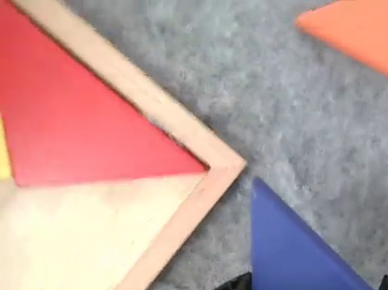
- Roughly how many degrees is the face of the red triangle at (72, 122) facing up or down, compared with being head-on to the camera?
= Up by 5°
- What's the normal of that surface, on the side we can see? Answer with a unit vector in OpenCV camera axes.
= x=-0.06, y=-0.05, z=-1.00
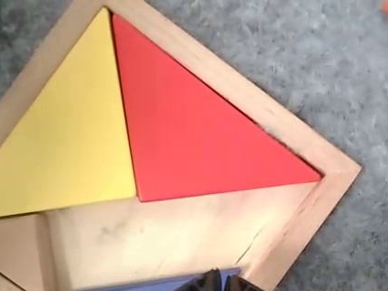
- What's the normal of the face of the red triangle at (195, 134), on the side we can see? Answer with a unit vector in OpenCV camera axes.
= x=-0.07, y=-0.14, z=-0.99
